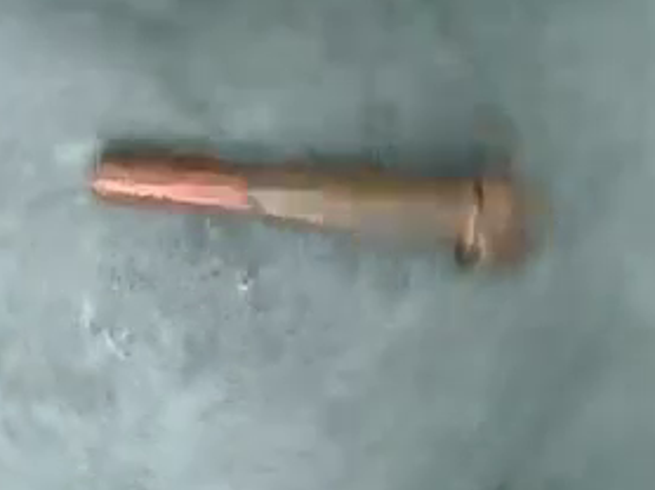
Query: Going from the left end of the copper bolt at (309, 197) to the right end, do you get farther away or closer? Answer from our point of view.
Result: farther away
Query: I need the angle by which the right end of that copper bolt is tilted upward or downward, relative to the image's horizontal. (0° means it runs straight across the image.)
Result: down by 7 degrees
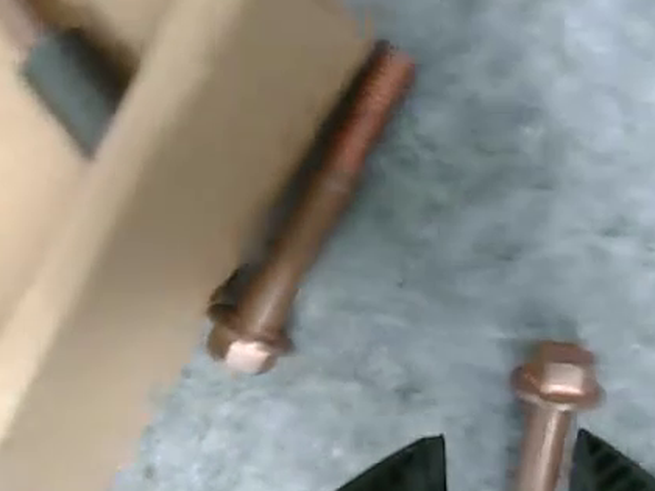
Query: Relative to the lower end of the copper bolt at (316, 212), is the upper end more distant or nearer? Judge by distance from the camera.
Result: nearer
